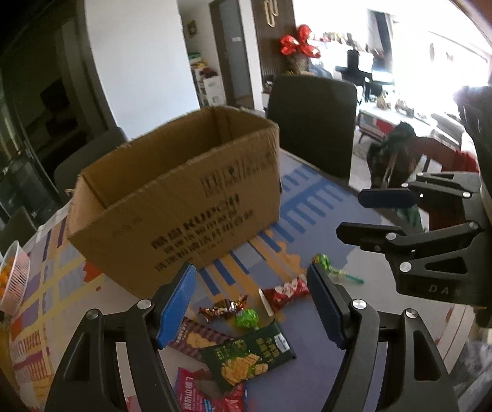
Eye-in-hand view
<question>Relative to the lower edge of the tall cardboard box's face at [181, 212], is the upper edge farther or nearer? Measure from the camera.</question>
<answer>nearer</answer>
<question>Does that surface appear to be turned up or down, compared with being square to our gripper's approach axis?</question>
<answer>down</answer>
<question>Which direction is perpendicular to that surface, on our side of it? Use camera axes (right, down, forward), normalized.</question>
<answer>x=0.55, y=0.55, z=-0.63</answer>
